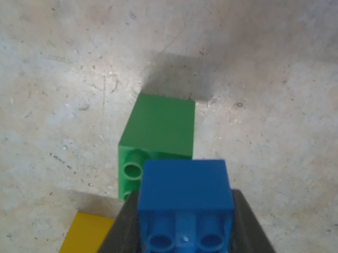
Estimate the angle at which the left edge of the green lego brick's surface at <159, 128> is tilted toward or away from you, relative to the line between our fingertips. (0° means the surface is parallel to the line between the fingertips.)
Toward by 8 degrees
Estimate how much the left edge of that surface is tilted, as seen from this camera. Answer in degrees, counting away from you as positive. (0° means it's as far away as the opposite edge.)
-7
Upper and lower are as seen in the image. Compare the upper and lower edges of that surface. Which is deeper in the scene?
Upper
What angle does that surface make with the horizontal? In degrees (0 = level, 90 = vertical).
89 degrees
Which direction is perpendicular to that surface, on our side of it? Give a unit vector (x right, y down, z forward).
x=0.10, y=-0.74, z=-0.66
